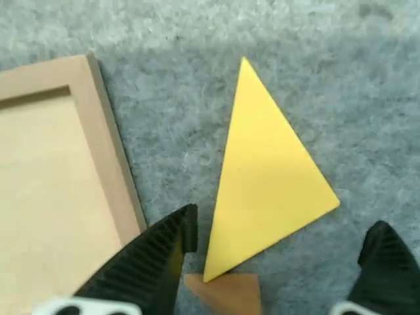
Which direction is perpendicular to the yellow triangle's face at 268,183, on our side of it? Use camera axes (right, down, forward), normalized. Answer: x=-0.13, y=0.24, z=-0.96
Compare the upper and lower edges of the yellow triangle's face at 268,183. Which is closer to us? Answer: the upper edge
